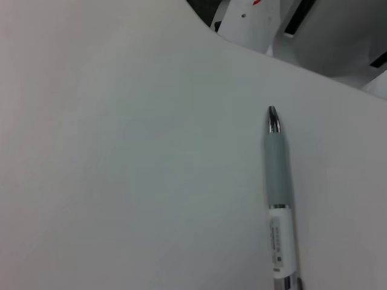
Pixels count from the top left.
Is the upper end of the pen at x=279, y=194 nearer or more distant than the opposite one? More distant.
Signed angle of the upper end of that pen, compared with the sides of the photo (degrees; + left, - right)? 4
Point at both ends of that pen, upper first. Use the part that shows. x=273, y=106 and x=285, y=289
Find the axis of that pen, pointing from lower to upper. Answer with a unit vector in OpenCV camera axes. (0.00, -0.96, 0.27)
